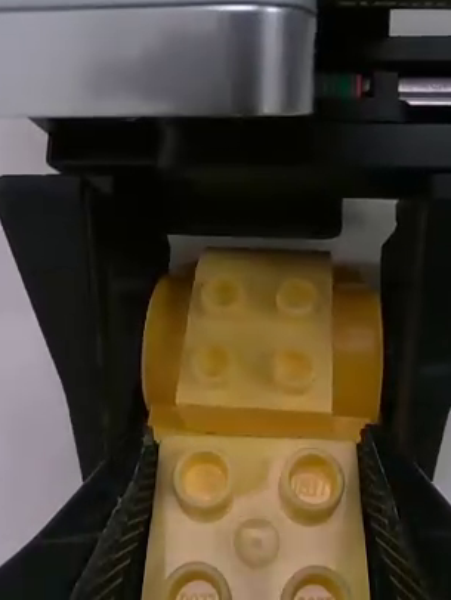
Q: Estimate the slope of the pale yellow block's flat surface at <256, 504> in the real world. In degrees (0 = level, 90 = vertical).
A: 2 degrees.
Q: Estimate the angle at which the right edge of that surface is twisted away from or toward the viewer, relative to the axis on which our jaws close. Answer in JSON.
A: {"direction": "none", "degrees": 0}
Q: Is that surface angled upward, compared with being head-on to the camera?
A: Yes.
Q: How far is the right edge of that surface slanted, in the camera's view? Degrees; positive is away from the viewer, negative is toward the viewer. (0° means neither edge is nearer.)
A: 0
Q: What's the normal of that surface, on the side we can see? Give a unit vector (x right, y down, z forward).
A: [-0.04, -0.50, -0.86]
